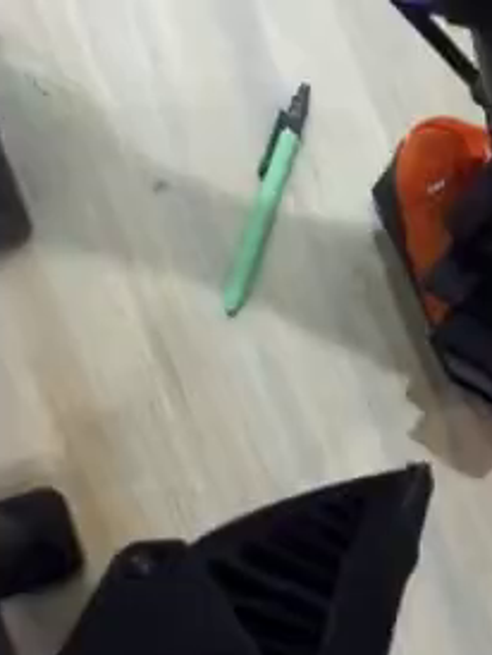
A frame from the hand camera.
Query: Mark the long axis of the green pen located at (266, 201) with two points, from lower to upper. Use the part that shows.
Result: (230, 316) and (302, 83)
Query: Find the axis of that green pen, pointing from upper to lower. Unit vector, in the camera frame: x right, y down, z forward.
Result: x=-0.27, y=0.92, z=-0.27
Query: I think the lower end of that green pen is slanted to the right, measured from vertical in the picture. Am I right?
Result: No
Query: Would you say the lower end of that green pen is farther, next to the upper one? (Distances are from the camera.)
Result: No
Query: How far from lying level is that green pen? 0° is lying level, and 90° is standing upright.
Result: 0 degrees
